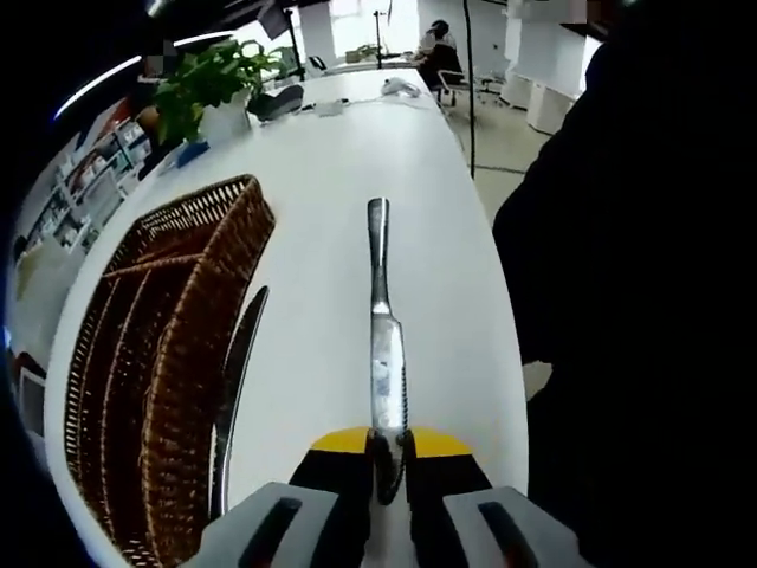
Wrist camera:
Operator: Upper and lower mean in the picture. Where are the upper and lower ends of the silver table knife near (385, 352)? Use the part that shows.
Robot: (377, 198) and (395, 504)
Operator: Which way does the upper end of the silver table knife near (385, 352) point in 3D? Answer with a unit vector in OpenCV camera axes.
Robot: [-0.03, -0.81, 0.58]
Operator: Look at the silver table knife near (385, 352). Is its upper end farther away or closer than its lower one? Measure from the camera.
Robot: Farther away.
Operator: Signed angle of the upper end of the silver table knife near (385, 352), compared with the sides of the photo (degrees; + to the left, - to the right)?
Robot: 3
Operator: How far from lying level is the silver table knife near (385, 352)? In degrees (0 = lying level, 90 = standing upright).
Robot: 0 degrees.
